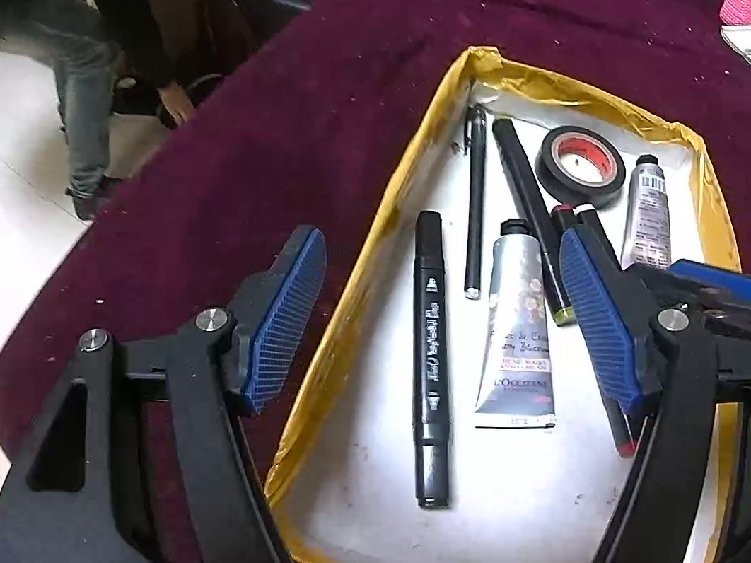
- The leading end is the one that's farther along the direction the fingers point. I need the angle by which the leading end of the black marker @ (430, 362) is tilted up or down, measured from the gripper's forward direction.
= 26° up.
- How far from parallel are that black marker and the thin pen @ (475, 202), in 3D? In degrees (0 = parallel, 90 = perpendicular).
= 5°.
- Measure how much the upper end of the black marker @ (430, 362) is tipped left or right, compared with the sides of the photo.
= 1° left.
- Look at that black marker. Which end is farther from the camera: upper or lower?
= Upper.
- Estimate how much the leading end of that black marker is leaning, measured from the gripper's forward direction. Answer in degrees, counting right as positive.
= -1
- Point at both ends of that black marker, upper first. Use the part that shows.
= (428, 211) and (434, 510)
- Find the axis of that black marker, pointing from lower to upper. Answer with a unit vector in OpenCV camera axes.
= (0.06, -0.89, 0.46)
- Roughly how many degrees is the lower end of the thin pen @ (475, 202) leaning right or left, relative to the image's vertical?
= 1° left.
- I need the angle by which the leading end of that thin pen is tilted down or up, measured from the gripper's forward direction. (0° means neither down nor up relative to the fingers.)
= 27° up.
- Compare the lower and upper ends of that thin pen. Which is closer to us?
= Lower.
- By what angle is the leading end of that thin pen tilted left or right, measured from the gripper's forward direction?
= 5° right.
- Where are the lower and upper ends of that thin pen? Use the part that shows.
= (473, 299) and (476, 104)
